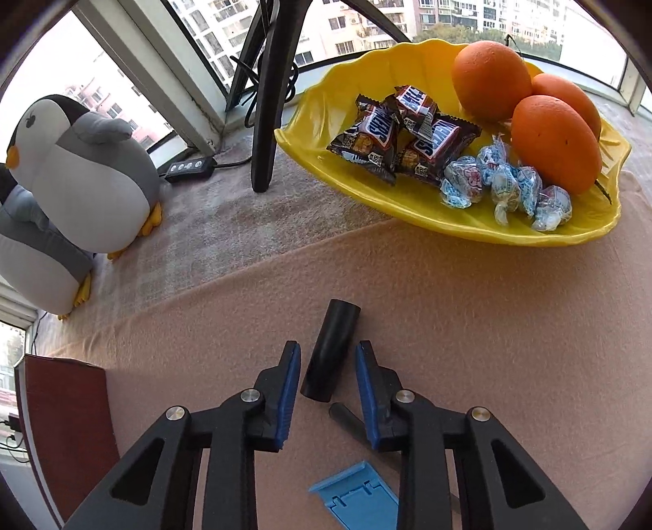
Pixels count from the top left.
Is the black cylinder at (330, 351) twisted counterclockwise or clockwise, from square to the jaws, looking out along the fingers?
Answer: clockwise
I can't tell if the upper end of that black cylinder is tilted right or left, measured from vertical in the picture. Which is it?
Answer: right
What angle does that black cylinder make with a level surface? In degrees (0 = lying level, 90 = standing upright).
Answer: 3 degrees
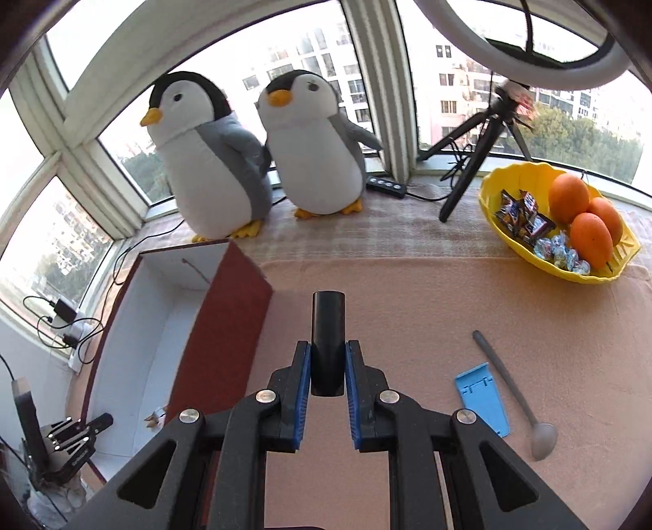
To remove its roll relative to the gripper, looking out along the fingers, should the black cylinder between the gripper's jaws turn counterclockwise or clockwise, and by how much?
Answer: 0 degrees
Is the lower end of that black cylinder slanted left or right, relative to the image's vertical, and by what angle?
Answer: 0 degrees
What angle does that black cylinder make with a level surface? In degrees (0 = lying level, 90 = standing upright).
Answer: 13 degrees
